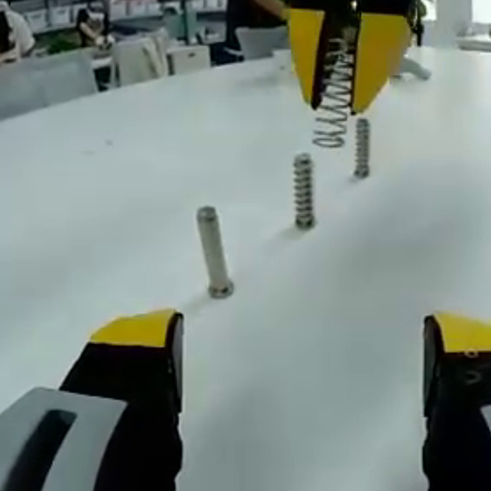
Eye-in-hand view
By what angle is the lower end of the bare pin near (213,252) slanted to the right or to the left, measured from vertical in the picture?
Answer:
To the right by 11 degrees
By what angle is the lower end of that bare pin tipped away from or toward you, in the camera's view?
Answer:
Away from me by 37 degrees
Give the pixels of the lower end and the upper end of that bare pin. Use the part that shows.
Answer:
(223,297) and (205,205)
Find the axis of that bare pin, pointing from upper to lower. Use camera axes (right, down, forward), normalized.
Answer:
(0.10, 0.81, 0.58)
